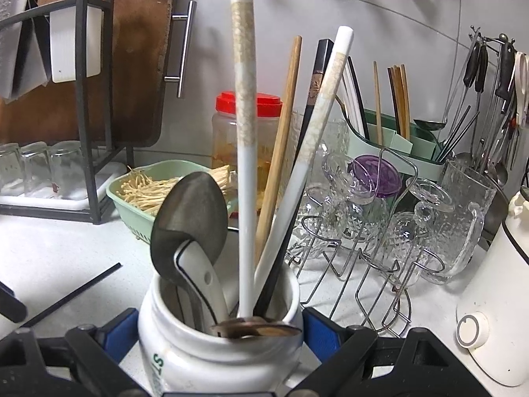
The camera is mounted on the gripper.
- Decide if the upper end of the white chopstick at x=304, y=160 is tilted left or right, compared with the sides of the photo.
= right
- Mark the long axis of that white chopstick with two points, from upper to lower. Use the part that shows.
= x=345, y=25 and x=253, y=295
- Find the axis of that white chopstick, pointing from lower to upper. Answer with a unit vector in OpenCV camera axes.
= x=0.34, y=-0.94, z=-0.07
